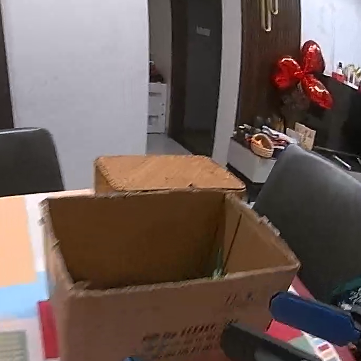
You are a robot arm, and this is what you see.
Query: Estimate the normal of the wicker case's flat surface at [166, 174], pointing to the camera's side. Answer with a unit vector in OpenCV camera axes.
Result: x=0.16, y=-0.91, z=-0.38
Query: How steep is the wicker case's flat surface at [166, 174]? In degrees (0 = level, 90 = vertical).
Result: 0°
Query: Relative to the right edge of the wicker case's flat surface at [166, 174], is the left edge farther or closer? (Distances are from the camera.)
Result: Closer
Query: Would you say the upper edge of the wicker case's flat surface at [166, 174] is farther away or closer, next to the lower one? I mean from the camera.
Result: Farther away
